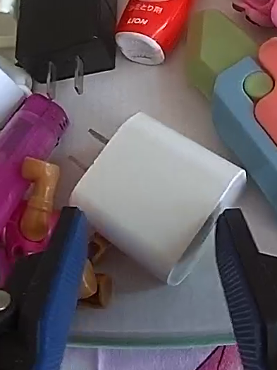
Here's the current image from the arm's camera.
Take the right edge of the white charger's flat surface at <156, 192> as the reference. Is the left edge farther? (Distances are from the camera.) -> Yes
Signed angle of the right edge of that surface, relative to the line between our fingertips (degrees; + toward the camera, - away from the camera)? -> 12
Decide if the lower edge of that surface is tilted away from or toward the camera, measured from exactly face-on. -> Toward the camera
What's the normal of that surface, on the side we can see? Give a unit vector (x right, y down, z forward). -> [-0.23, -0.29, -0.93]
